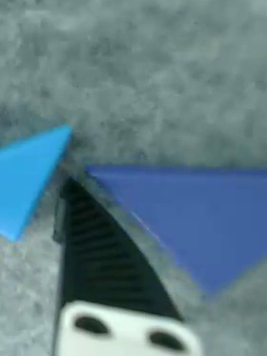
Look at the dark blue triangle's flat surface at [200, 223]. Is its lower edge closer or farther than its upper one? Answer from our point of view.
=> farther
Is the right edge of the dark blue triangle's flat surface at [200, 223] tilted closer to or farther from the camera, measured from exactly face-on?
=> farther from the camera
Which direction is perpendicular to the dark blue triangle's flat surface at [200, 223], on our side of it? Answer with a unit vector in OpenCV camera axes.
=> x=0.25, y=0.39, z=-0.88
